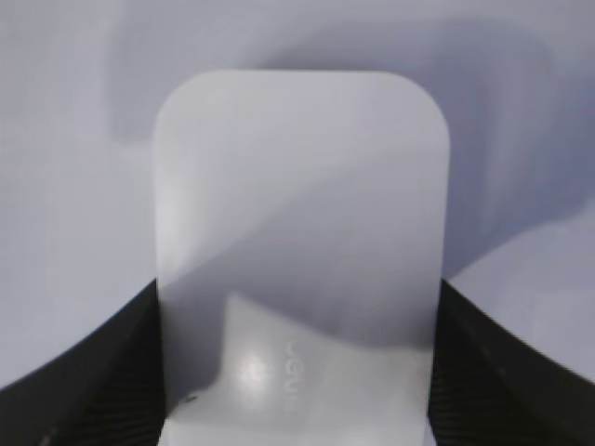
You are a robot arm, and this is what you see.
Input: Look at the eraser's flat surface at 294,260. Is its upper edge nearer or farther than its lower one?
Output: Nearer
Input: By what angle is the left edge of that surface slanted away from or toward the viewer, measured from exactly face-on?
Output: Away by 2 degrees
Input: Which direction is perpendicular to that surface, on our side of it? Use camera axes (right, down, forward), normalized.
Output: [-0.03, 0.20, -0.98]
